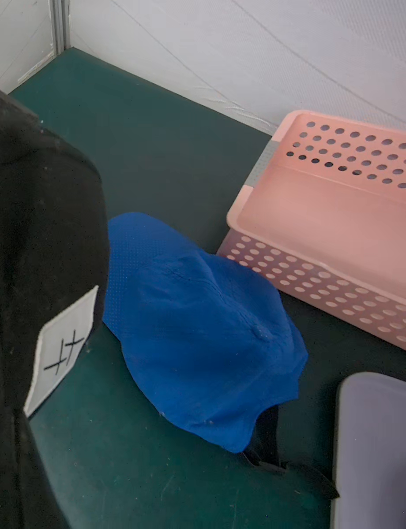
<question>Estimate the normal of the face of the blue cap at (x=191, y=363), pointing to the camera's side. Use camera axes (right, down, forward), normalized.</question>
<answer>(-0.27, -0.10, -0.96)</answer>
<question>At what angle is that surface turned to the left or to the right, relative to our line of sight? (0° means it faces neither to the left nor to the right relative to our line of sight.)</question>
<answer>18 deg to the left.</answer>
